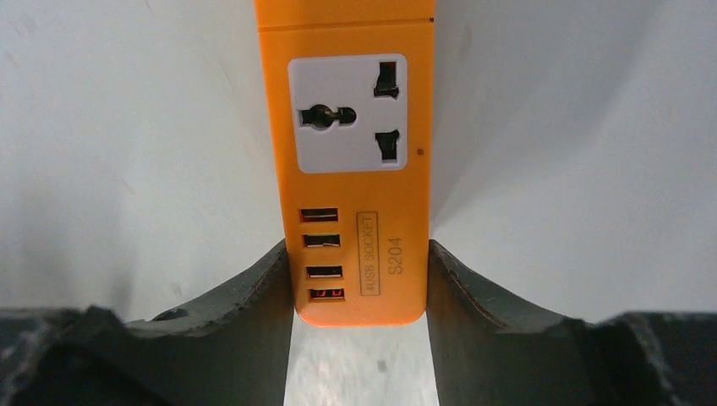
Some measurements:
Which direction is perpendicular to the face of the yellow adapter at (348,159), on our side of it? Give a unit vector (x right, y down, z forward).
x=-0.03, y=0.38, z=-0.92
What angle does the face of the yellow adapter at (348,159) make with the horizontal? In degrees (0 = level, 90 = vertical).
1°
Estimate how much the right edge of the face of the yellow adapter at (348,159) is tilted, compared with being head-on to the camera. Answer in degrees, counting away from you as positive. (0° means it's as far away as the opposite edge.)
-3
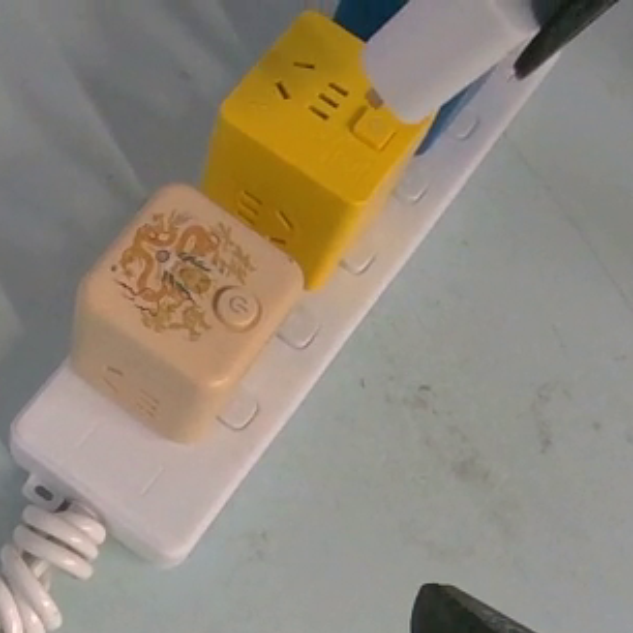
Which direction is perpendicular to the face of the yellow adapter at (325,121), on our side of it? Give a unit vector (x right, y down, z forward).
x=0.26, y=-0.44, z=-0.86
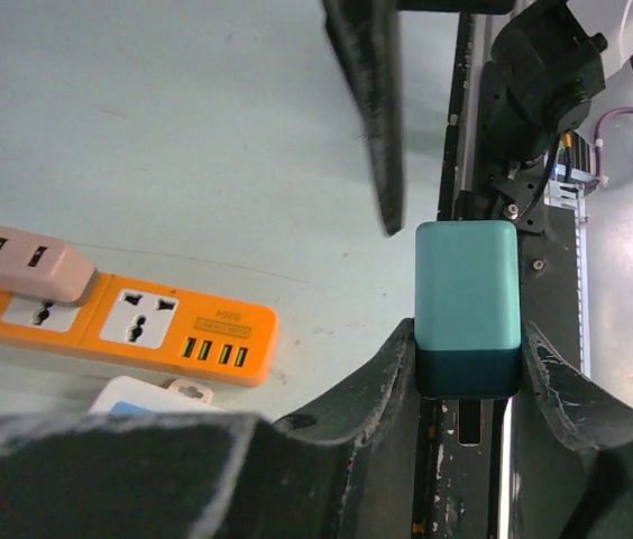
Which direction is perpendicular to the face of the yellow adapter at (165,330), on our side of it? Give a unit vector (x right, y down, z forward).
x=0.04, y=-0.39, z=-0.92
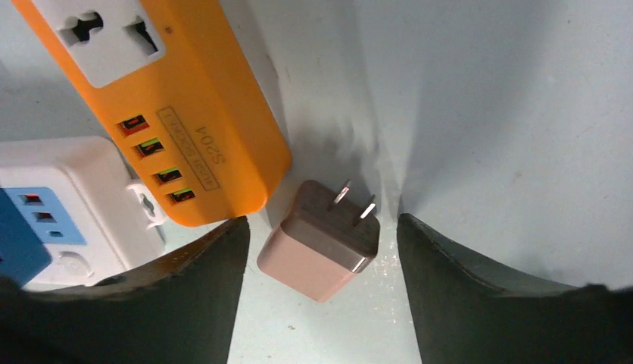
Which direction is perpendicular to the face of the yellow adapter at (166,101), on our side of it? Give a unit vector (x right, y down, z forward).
x=-0.20, y=0.51, z=-0.84
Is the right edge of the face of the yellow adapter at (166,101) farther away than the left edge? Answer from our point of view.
No
